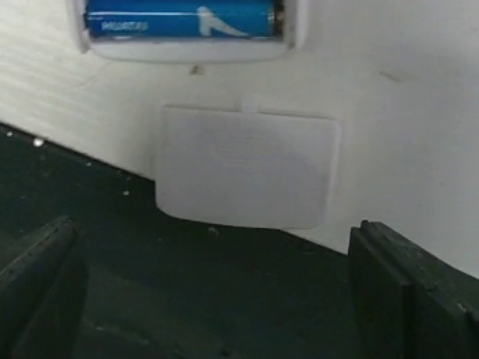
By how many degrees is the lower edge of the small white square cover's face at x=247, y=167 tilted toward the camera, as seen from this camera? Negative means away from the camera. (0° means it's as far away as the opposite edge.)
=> -30
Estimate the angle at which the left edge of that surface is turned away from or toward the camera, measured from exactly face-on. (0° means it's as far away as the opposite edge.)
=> 1° toward the camera.
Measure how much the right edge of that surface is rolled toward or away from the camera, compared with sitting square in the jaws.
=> 1° toward the camera.
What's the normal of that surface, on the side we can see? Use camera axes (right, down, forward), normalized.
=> [0.00, 0.51, -0.86]
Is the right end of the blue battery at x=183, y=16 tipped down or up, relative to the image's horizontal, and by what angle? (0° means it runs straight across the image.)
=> 0°.
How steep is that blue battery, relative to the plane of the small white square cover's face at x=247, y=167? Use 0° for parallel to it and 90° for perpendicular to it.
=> 3°.
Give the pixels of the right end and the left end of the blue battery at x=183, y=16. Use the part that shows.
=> x=279, y=17 and x=85, y=16
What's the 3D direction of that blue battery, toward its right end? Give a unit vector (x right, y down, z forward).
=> [1.00, 0.02, -0.05]
